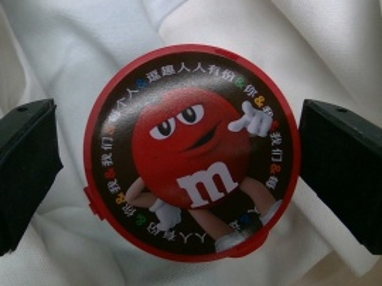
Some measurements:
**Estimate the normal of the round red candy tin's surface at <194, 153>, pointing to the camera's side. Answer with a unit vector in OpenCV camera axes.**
[0.10, 0.05, -0.99]

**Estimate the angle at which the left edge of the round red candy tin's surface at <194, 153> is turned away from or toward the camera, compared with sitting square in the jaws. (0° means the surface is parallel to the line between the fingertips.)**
0°

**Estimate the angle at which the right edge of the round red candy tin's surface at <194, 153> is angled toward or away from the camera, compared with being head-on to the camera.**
Away from the camera by 7°

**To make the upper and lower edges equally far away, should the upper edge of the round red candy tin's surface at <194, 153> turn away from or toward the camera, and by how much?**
Turn it away from the camera by 5°

